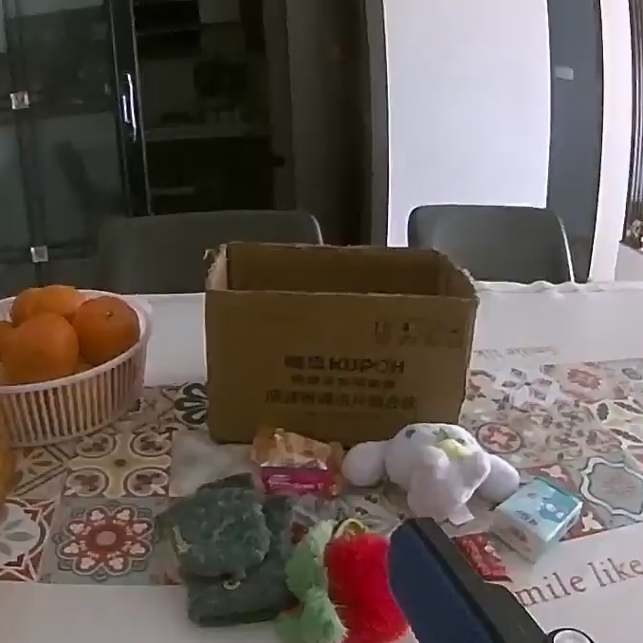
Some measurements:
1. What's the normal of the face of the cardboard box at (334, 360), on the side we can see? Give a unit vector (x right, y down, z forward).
[0.02, 0.40, -0.92]
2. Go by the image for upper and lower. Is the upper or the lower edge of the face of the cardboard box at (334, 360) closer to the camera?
Upper.
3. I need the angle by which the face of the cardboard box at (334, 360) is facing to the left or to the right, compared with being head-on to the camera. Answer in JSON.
{"direction": "right", "degrees": 2}
